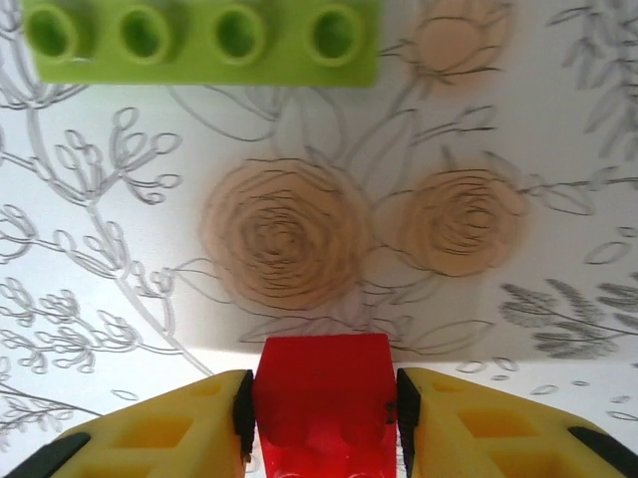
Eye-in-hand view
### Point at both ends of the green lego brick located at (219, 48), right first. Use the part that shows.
(377, 53) and (28, 43)

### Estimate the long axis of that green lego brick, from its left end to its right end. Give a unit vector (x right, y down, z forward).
x=1.00, y=0.05, z=-0.05

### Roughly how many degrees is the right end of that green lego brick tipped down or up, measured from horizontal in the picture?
2 degrees down

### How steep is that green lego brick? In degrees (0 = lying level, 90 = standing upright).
0 degrees

